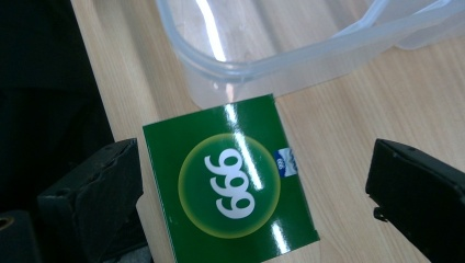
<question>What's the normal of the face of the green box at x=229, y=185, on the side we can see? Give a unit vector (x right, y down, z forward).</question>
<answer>(0.13, -0.19, -0.97)</answer>
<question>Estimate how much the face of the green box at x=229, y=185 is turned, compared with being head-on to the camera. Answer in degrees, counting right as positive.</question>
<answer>7</answer>
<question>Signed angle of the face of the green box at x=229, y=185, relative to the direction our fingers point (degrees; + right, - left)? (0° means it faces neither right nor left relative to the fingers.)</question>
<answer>8</answer>
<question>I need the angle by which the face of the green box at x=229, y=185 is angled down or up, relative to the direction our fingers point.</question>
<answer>Up by 28°</answer>
